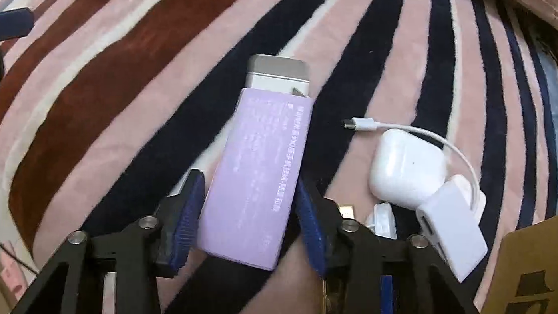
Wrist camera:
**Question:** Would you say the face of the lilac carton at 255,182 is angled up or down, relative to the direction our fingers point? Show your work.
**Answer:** Normal (right, down, forward): x=0.03, y=-0.28, z=-0.96
Fingers: x=-0.13, y=-0.42, z=0.90
Result: Up

